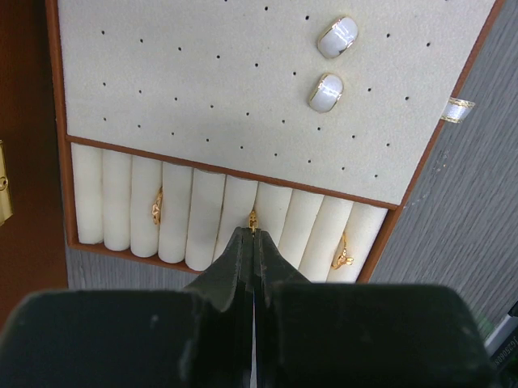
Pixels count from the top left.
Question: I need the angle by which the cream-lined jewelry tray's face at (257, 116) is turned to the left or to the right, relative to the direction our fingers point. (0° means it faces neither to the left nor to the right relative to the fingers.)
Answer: 5 degrees left.

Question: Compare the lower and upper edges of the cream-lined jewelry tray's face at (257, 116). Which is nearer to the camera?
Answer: Upper.

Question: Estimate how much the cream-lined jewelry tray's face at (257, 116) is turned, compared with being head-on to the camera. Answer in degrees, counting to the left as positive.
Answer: 5

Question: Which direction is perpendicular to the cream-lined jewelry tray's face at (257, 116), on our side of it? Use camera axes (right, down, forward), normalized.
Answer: (-0.08, 0.47, -0.88)

